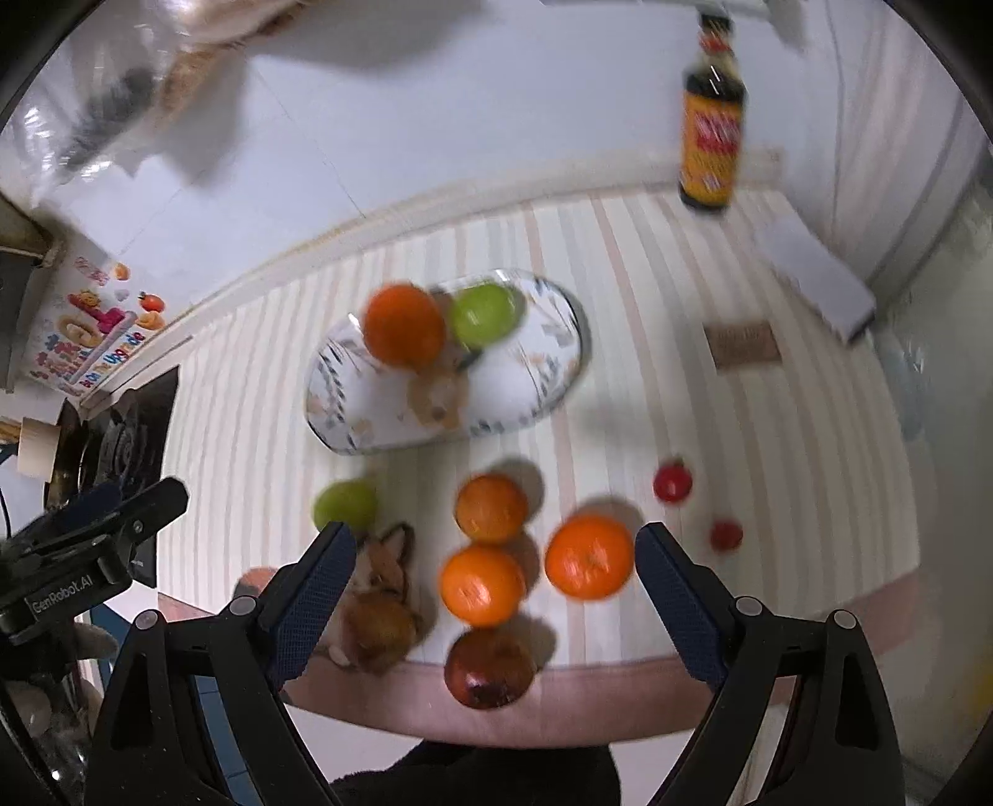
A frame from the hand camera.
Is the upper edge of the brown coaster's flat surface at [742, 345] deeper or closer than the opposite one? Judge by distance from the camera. deeper
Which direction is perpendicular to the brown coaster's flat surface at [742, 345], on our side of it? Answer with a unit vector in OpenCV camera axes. [-0.25, -0.36, -0.90]
